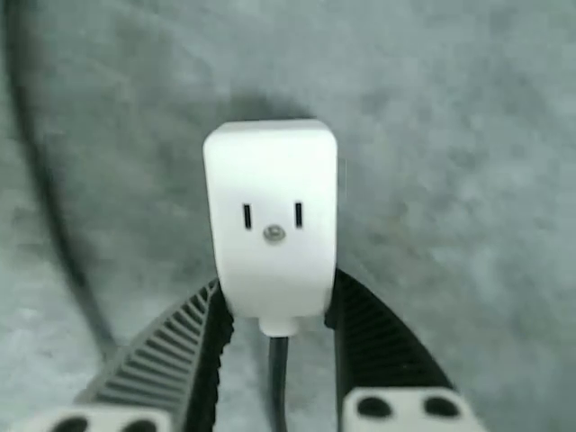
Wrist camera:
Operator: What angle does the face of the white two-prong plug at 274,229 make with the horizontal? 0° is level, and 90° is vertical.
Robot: 3 deg
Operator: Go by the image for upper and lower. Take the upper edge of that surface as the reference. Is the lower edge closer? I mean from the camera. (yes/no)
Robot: no
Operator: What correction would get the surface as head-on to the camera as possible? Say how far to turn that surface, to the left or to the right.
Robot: turn it 3 deg to the right
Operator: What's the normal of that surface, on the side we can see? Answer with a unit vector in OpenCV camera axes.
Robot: (-0.02, 0.41, -0.91)
